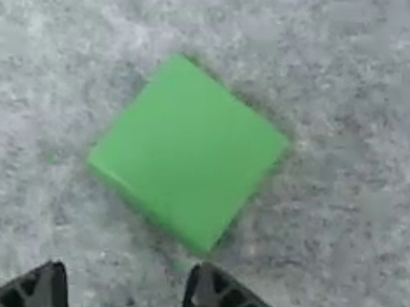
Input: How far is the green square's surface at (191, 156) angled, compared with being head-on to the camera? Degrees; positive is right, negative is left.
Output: 7
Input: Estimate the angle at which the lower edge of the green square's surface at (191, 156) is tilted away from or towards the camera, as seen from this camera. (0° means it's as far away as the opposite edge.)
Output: Towards the camera by 12 degrees.
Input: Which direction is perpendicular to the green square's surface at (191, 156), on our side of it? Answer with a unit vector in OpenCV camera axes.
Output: (0.14, -0.22, -0.97)
